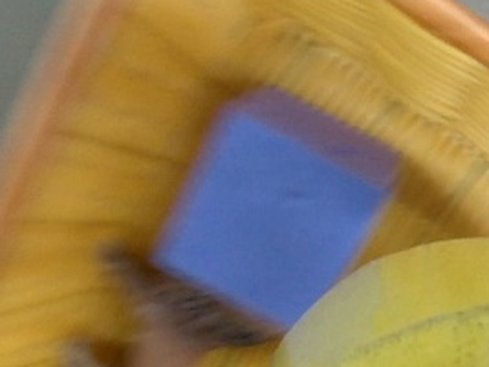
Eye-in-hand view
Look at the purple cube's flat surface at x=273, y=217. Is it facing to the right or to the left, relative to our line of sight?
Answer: left
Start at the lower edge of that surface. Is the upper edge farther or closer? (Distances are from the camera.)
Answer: closer
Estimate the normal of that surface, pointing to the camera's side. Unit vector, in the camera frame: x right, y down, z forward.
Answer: [-0.22, 0.15, -0.97]
